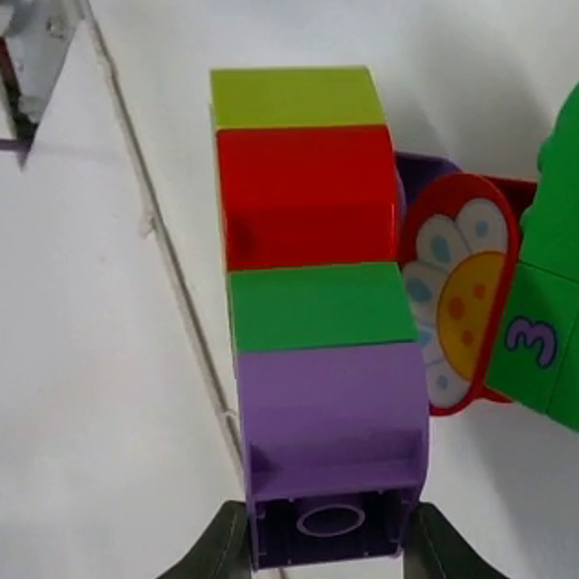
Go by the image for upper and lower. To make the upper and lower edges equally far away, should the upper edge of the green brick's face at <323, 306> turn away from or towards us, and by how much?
turn it 44° towards us
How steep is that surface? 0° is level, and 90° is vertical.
65°
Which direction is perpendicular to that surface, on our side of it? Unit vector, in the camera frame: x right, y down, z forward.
[-0.01, -0.71, -0.70]
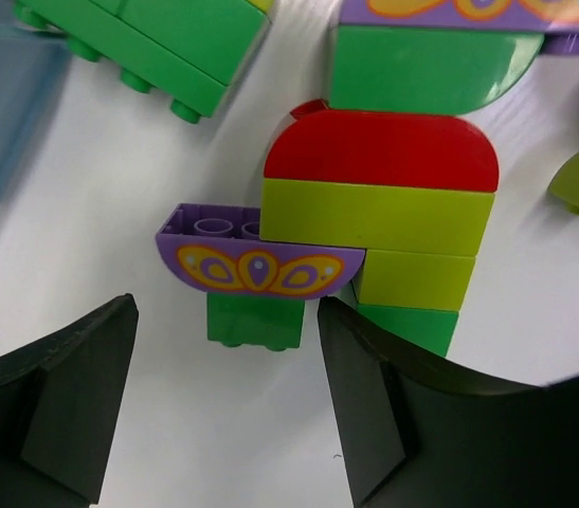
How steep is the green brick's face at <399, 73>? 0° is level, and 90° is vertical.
2°
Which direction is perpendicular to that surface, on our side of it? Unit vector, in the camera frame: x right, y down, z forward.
[0.04, 0.43, -0.90]
